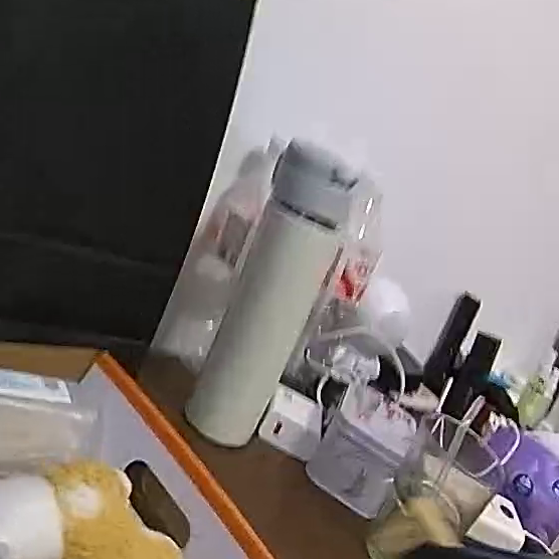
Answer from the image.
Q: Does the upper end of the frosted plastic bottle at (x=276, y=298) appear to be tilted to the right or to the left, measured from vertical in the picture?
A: to the right
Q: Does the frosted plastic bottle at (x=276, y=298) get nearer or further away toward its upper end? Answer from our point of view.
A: nearer
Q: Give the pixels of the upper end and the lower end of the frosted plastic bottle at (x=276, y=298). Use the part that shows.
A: (x=327, y=151) and (x=212, y=440)
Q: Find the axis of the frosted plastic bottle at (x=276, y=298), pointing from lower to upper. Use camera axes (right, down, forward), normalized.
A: x=0.39, y=-0.89, z=-0.23
